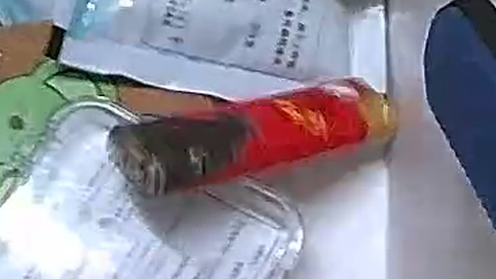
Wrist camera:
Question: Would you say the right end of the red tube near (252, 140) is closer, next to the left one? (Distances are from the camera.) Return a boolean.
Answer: False

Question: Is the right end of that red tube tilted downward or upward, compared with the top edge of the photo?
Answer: Up.

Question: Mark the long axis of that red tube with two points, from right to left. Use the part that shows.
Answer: (389, 104) and (114, 168)

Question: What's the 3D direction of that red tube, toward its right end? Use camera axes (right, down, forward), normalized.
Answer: x=0.79, y=-0.17, z=0.59

